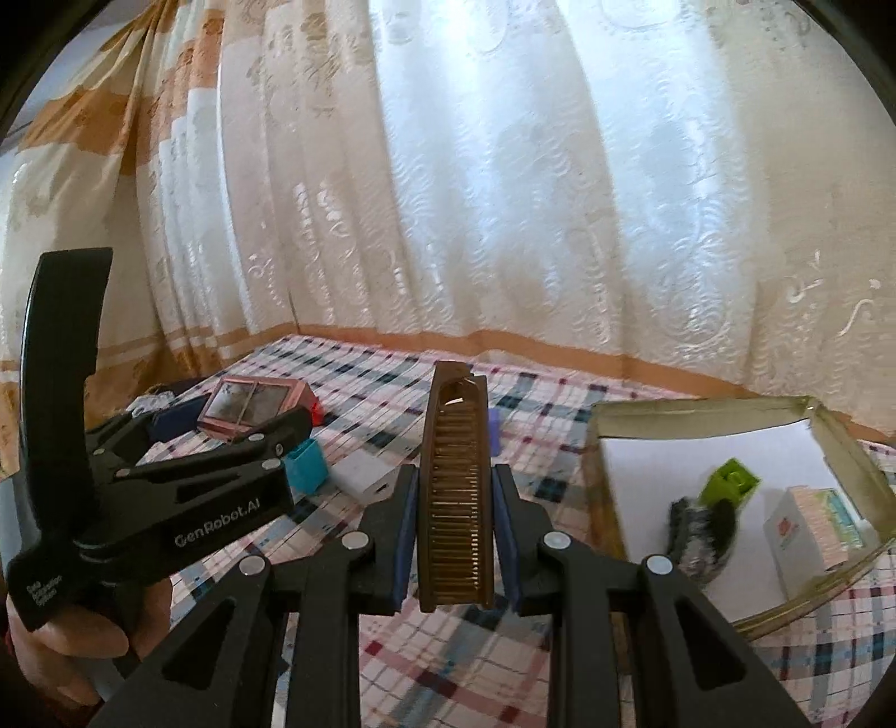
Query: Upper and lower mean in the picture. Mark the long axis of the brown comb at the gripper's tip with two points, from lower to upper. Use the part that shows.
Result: <451, 612> and <459, 361>
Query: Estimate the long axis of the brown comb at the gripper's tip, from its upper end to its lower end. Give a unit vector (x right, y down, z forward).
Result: (-0.04, 0.74, -0.67)
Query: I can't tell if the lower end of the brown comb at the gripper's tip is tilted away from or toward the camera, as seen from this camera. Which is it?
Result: toward the camera
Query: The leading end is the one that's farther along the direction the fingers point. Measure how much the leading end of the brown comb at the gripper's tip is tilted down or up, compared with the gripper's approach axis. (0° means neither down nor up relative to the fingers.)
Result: up by 36 degrees
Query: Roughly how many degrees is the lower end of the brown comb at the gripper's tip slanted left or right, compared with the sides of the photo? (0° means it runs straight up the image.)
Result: left by 2 degrees
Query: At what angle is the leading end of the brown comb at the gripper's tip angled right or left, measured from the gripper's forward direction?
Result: right by 2 degrees
